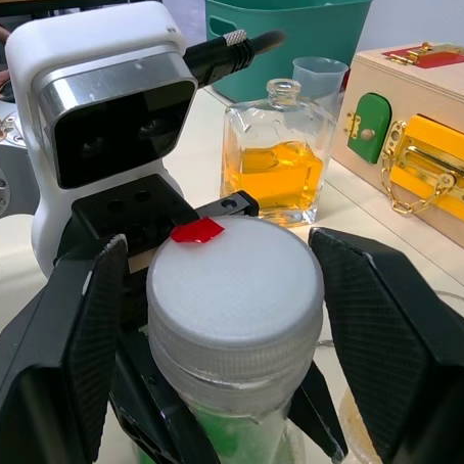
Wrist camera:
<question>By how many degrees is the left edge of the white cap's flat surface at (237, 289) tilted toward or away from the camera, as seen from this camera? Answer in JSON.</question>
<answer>{"direction": "none", "degrees": 0}</answer>
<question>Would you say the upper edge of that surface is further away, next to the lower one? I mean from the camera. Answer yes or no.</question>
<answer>Yes.</answer>
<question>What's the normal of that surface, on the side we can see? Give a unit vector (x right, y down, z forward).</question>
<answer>[-0.01, -0.75, -0.67]</answer>
